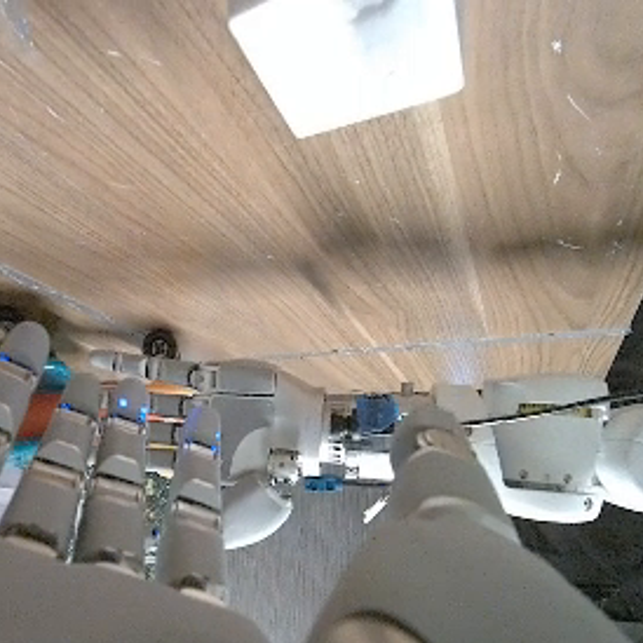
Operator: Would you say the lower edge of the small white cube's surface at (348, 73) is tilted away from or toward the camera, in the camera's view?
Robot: Away from the camera.
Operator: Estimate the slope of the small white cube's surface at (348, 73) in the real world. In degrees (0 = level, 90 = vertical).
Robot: 1°.
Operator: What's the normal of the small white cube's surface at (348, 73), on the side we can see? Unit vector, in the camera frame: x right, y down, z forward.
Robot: [-0.02, 0.95, -0.33]
